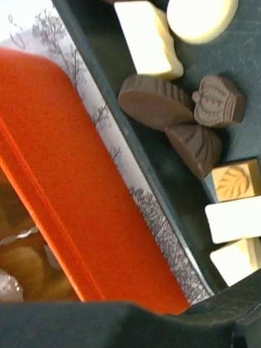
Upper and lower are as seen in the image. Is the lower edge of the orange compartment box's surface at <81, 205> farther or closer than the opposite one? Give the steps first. Normal (right, down, forward): [0.73, -0.39, -0.57]
Result: closer
